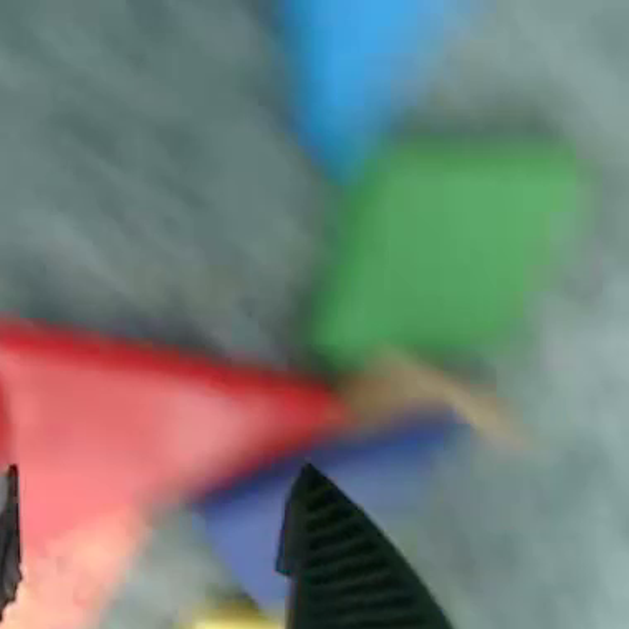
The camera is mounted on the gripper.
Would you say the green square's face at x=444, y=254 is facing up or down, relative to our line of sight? down
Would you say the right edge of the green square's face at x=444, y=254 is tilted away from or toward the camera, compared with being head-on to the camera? away
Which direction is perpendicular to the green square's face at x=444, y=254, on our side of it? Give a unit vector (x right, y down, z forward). [0.42, 0.43, -0.80]
